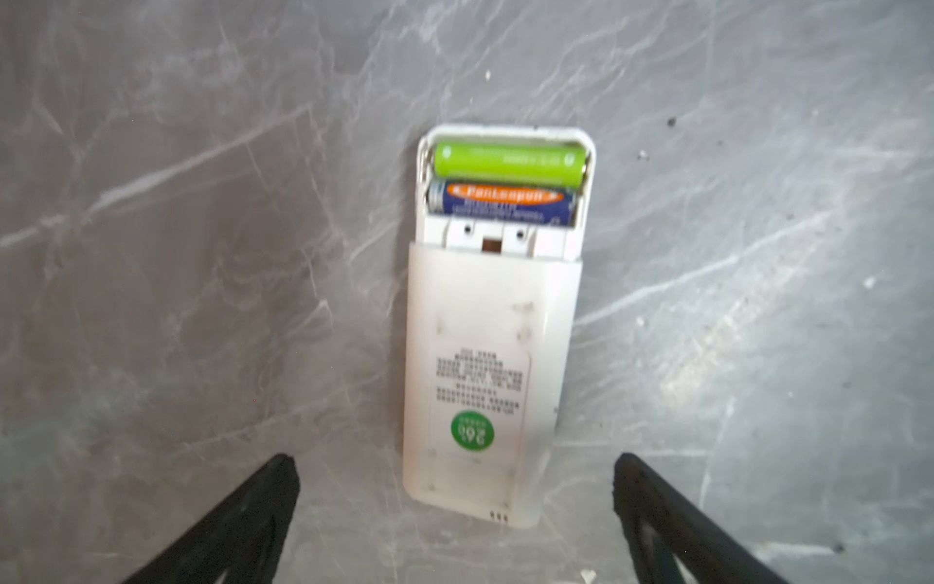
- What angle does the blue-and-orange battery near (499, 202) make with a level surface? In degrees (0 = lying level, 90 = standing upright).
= 1 degree
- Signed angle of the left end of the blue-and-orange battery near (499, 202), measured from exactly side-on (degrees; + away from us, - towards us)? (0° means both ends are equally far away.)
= 8
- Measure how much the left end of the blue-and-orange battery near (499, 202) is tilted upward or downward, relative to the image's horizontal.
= up by 6 degrees
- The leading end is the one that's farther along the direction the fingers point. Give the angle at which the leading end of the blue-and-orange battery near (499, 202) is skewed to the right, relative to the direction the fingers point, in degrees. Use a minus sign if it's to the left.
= -74
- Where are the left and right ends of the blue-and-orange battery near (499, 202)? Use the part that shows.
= (427, 195) and (575, 210)
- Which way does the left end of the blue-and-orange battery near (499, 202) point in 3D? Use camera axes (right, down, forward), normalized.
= [-0.97, -0.15, 0.19]
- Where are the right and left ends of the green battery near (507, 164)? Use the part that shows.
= (585, 169) and (433, 158)
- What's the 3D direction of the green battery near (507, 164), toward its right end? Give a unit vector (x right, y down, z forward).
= [0.97, 0.15, -0.18]
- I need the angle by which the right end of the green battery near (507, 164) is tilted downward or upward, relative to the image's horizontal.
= down by 4 degrees
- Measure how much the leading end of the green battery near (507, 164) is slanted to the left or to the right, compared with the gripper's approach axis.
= left by 74 degrees
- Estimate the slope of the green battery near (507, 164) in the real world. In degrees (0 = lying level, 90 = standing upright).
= 0 degrees
